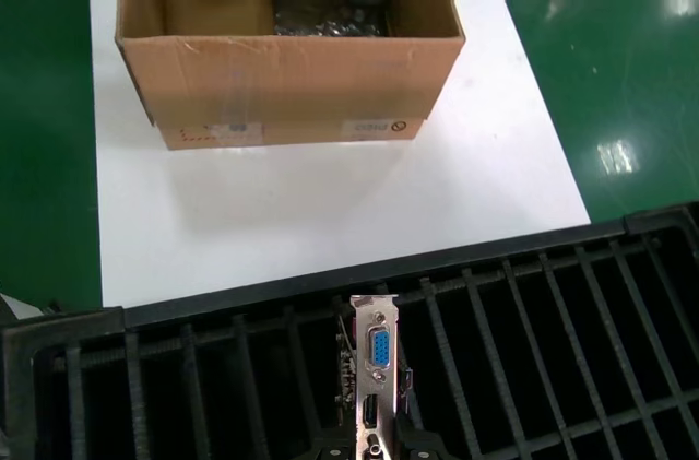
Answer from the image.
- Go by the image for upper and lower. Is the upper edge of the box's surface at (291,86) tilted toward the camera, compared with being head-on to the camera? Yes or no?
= yes
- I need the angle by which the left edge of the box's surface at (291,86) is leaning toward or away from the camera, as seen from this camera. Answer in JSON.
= {"direction": "toward", "degrees": 6}
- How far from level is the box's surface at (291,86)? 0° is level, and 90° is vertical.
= 89°
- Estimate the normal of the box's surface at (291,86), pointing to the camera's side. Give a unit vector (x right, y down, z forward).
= x=0.14, y=0.91, z=-0.39
